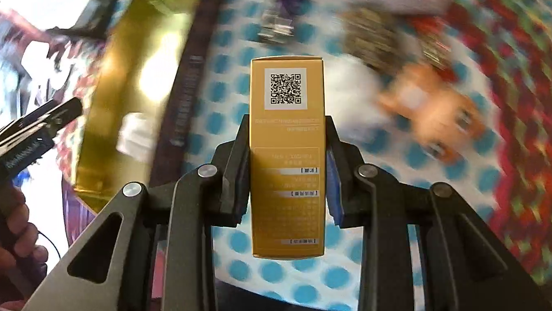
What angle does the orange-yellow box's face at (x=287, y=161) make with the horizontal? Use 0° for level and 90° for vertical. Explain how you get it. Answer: Normal (right, down, forward): x=-0.06, y=0.03, z=-1.00
Up: x=-0.35, y=-0.08, z=-0.93
Result: 18°
